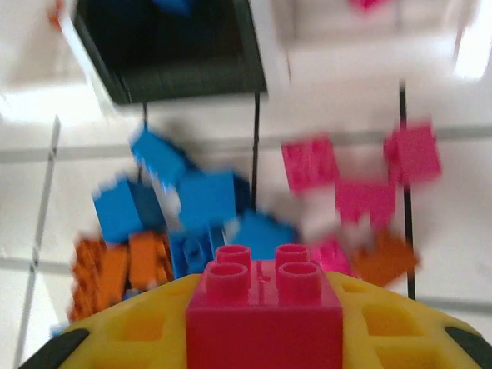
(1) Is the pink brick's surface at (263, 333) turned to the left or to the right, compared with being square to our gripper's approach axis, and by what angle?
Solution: Right by 1 degree
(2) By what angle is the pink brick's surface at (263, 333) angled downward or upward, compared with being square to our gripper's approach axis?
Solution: Up by 21 degrees
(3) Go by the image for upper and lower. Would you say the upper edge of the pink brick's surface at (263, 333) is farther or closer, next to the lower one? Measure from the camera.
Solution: Closer
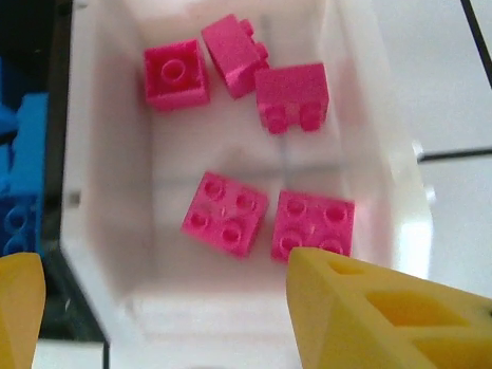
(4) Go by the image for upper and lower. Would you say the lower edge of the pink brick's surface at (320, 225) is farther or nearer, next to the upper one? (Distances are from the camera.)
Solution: Nearer
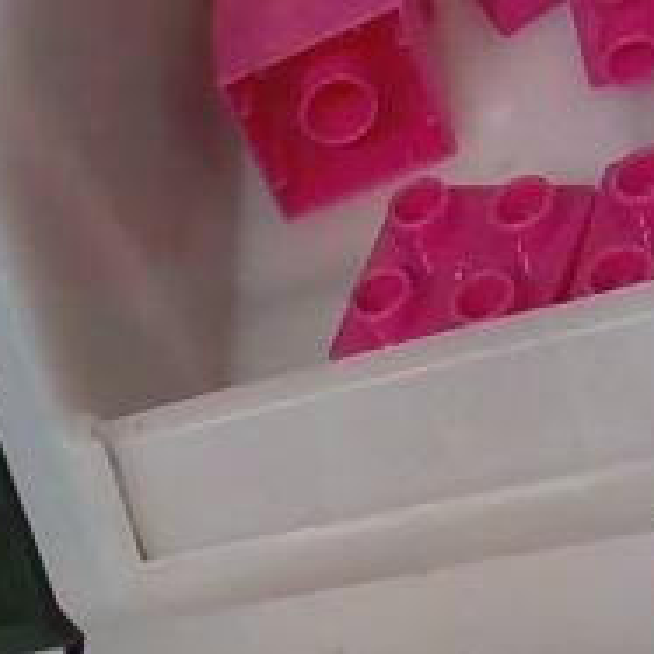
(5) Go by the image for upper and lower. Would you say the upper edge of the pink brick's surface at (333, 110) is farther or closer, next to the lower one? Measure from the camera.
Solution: Closer
